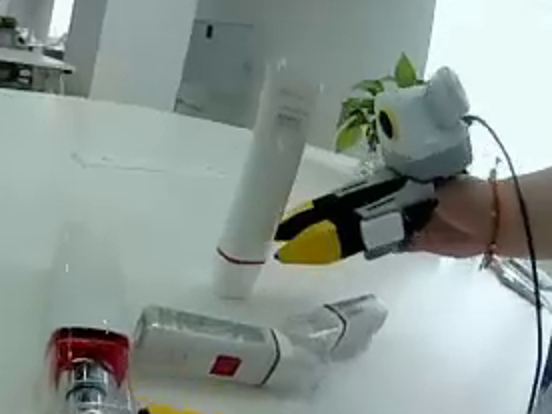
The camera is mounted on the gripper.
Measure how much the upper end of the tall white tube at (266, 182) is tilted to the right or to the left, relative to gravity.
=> 1 degree left.
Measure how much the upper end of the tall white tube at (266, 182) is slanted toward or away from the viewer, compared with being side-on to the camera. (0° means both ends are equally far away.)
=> 12 degrees toward.
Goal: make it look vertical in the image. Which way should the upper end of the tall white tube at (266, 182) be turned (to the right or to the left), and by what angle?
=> Turn it 17 degrees left.
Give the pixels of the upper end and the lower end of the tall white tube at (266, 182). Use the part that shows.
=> (296, 65) and (224, 297)
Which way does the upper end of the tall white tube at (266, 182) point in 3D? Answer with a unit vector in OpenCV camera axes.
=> (0.34, -0.91, -0.24)
